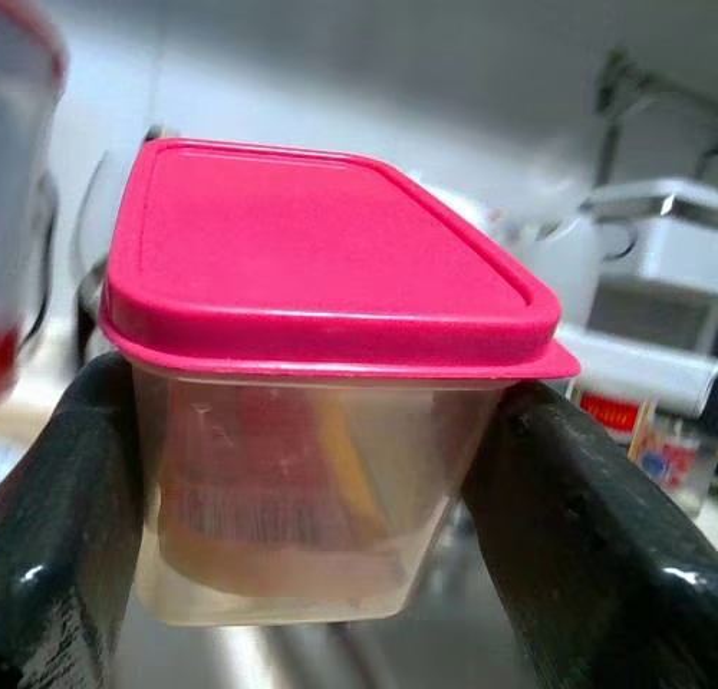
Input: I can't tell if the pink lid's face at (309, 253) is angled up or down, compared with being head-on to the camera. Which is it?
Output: Up.
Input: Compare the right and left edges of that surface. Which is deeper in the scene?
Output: Right.
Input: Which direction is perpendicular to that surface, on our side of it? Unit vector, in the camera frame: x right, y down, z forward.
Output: [0.19, -0.87, -0.45]
